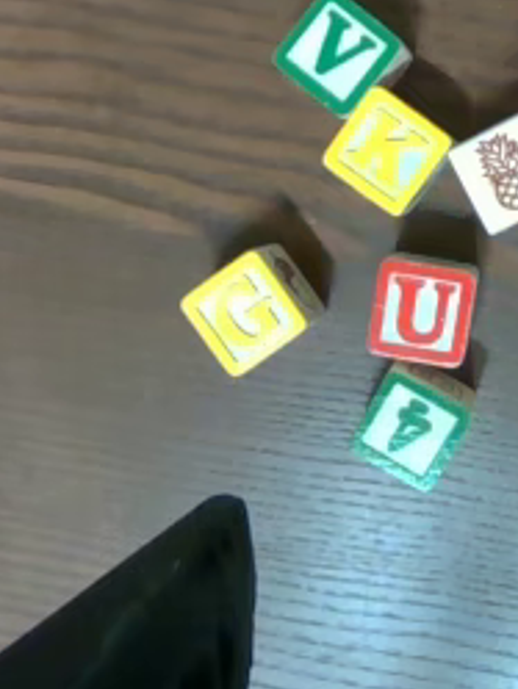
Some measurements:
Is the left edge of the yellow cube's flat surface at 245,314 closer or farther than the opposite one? Farther
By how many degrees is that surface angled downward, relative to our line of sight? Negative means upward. 7
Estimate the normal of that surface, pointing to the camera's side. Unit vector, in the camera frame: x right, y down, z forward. [-0.25, 0.16, -0.96]
